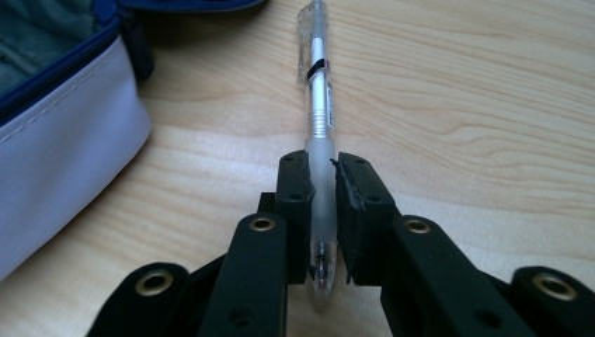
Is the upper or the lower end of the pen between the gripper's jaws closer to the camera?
lower

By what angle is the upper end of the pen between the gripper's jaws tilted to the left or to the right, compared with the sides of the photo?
3° left

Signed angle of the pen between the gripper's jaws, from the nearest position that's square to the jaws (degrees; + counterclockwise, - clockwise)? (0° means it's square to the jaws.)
1

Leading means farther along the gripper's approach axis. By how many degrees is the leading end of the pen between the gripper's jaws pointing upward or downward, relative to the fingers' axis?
49° up

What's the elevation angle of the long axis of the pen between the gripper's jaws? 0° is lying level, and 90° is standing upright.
5°

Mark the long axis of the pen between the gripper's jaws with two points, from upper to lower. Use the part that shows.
(312,0) and (328,298)

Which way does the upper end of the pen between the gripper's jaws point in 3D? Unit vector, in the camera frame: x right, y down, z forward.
(-0.02, -0.92, 0.40)

